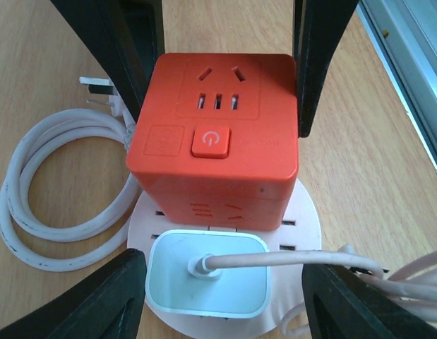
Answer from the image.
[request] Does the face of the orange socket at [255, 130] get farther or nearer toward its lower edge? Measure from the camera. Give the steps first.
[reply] Normal (right, down, forward): (-0.09, -0.44, -0.89)
Result: Nearer.
